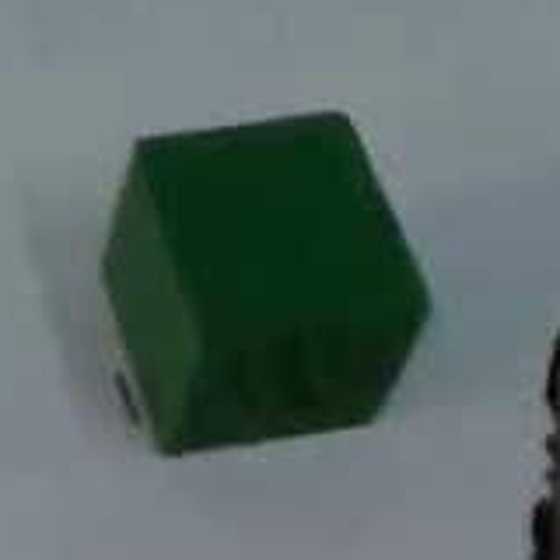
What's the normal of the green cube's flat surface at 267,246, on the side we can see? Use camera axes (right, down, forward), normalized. (0.17, -0.52, -0.83)
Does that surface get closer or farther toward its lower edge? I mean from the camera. closer
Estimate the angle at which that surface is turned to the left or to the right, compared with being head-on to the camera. to the right by 12°
